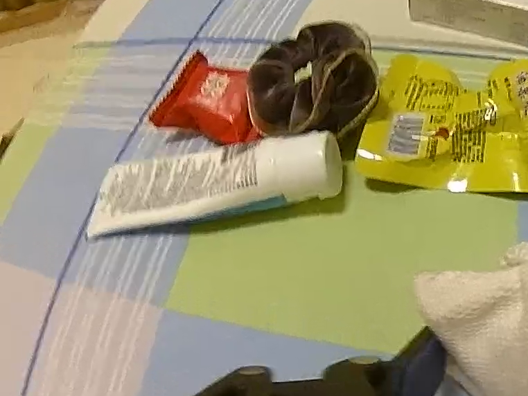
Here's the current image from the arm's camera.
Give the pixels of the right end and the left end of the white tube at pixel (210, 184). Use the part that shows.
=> (343, 164) and (82, 209)
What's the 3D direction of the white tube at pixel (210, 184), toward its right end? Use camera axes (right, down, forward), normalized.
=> (0.85, -0.11, -0.51)
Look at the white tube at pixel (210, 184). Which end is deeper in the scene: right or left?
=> the left end
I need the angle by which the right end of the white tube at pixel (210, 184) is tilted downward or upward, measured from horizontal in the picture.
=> upward by 10°
